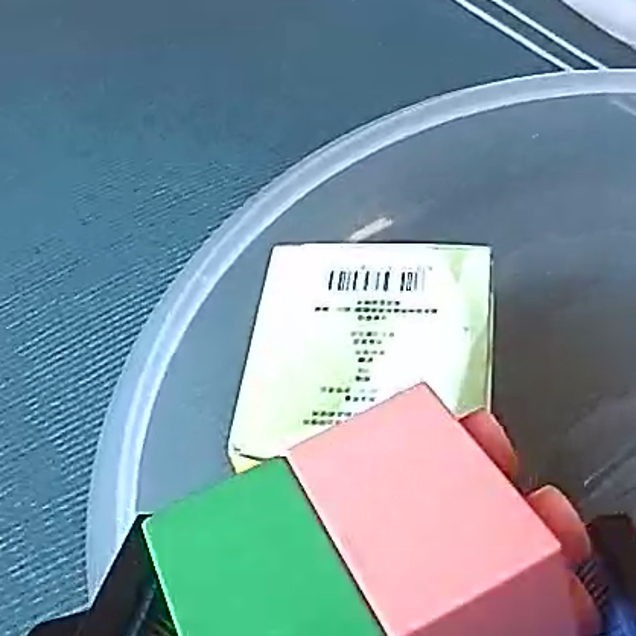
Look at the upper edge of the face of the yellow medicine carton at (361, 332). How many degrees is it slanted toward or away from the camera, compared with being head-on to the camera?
38° away
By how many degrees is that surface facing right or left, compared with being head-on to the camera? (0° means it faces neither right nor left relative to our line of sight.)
8° left
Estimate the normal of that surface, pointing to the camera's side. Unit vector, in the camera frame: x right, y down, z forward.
x=-0.15, y=-0.62, z=-0.77
